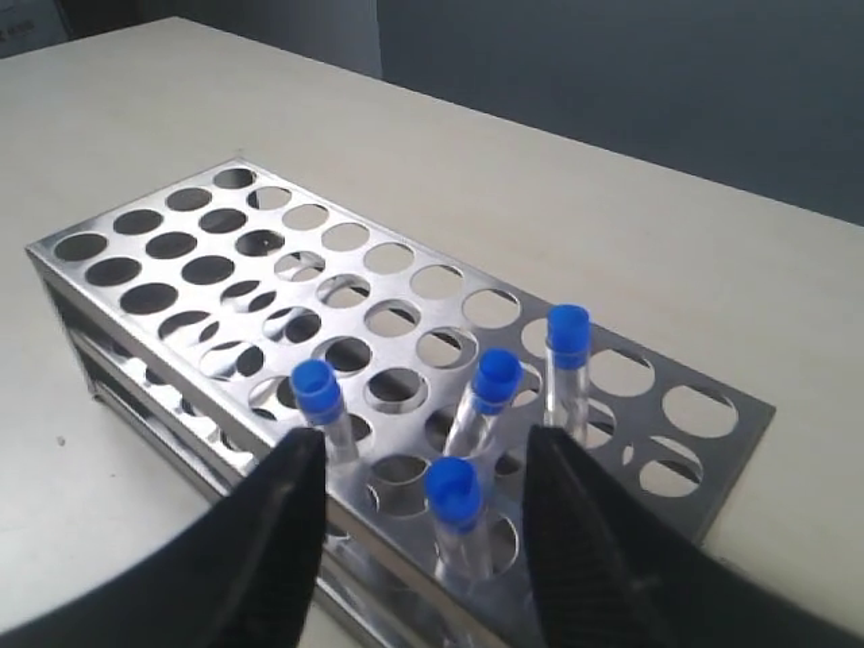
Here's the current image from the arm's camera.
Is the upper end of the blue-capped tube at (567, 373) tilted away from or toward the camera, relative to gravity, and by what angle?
6 degrees away from the camera
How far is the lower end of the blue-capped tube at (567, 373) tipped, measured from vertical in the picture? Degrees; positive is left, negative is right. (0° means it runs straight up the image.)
1
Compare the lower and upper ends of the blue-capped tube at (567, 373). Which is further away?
The lower end
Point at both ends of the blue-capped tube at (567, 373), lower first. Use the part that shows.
(566, 444) and (568, 305)
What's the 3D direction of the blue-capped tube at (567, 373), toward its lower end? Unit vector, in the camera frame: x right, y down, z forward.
(0.09, 0.84, 0.53)
